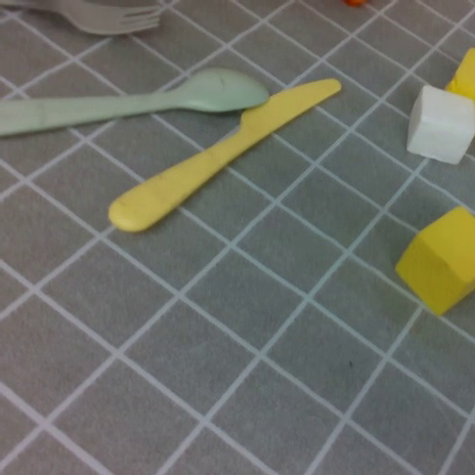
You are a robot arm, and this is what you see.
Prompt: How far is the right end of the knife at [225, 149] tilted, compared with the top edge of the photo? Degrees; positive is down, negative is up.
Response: -35

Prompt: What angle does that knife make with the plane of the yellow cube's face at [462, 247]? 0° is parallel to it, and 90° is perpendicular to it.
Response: 4°

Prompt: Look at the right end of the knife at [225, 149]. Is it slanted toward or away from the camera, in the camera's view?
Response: Away

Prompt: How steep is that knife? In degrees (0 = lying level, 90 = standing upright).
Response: 3°

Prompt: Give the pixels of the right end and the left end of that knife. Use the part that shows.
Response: [334, 73] and [114, 225]

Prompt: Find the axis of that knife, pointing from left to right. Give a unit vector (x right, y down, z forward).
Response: x=0.64, y=-0.54, z=0.54

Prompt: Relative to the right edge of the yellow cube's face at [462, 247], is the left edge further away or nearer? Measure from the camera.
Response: Nearer

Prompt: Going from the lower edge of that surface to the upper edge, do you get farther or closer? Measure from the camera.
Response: Farther

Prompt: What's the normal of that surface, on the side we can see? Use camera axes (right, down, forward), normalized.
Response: x=0.11, y=-0.54, z=-0.83

